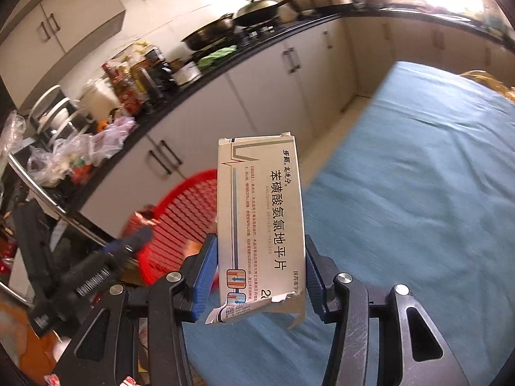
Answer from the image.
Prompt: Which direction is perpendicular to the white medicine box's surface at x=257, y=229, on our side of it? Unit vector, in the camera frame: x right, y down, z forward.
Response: x=-0.15, y=-0.30, z=-0.94

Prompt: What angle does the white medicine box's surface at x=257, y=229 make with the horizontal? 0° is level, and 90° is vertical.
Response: 24°

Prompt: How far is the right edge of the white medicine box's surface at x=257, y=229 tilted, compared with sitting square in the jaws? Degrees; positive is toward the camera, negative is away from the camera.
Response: 9

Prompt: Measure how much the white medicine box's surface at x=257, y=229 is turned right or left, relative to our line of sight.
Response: Left by 9°

